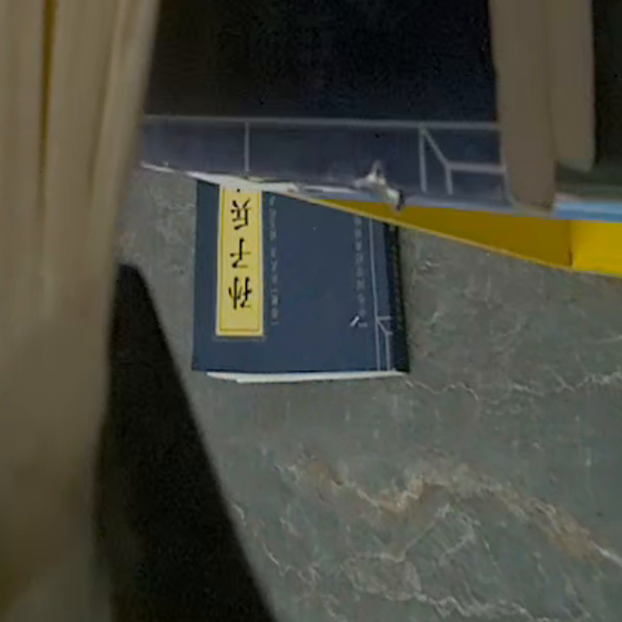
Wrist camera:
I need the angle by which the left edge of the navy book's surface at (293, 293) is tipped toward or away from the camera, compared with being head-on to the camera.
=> Away from the camera by 48°
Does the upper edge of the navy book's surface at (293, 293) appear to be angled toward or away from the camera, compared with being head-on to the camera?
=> Away from the camera
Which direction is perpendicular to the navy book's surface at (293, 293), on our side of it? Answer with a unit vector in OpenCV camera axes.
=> x=-0.73, y=-0.11, z=-0.68
